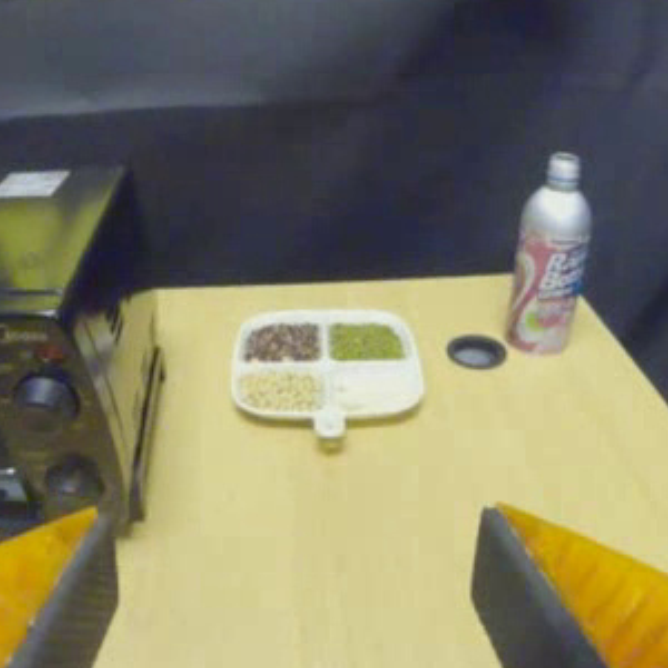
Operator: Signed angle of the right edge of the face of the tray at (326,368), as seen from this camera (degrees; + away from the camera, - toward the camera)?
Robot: 1
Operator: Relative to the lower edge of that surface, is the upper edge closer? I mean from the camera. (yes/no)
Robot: No
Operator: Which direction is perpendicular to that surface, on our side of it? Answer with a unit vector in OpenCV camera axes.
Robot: (0.01, -0.82, -0.57)
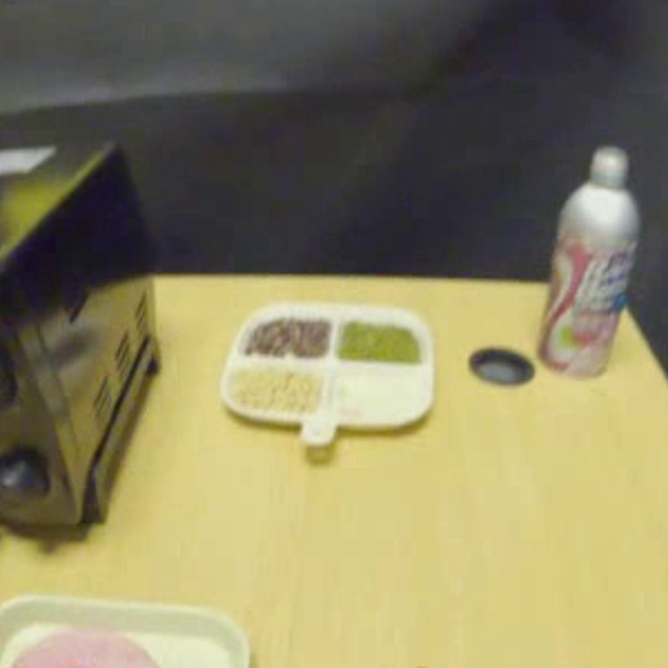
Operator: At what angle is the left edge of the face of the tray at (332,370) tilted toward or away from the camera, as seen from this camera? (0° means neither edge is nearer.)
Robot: 0 degrees
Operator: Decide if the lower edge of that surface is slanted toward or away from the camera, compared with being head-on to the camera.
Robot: Toward
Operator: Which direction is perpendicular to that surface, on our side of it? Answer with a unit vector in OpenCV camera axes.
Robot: (0.00, -0.84, -0.53)
